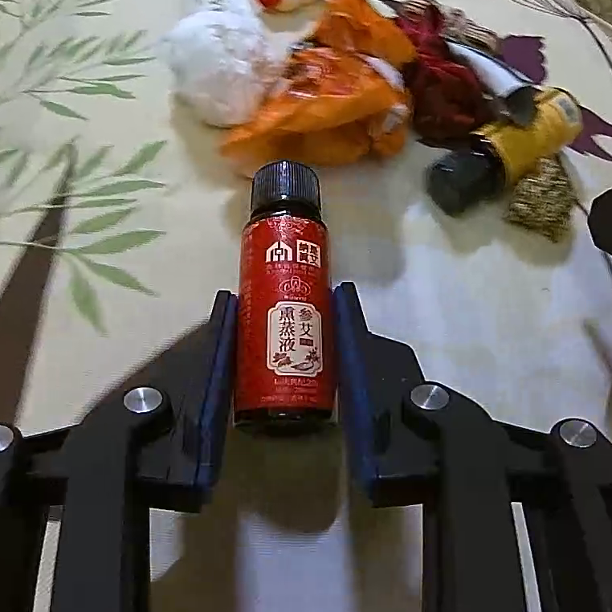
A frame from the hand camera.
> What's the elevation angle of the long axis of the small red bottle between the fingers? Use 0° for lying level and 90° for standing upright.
3°
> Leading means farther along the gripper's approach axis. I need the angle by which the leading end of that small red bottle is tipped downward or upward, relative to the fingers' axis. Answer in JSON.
{"direction": "up", "degrees": 38}
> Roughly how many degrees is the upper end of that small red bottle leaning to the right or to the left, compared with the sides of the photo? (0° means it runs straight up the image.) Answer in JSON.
{"direction": "none", "degrees": 0}
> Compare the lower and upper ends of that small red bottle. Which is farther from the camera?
the upper end
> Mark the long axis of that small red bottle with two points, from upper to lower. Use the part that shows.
column 284, row 160 and column 283, row 432
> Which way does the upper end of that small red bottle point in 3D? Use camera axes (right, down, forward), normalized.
(-0.02, -0.93, 0.38)
